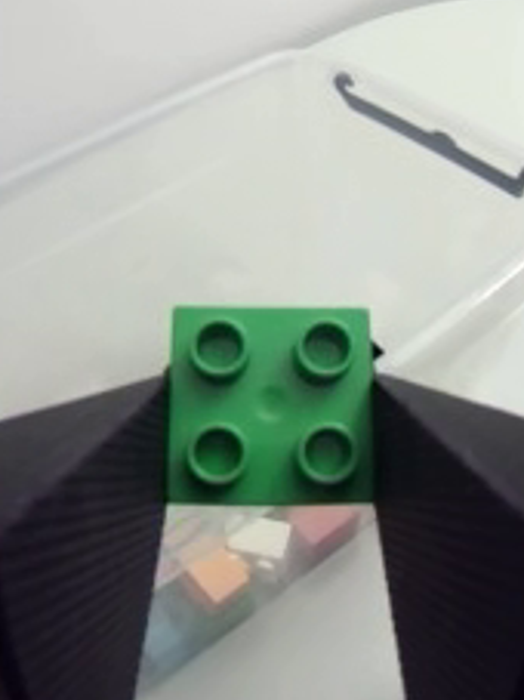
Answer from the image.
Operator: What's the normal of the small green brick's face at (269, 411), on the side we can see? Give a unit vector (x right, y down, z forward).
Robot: x=0.03, y=-0.14, z=-0.99
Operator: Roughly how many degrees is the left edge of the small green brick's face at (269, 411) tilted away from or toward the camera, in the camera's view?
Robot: 2° toward
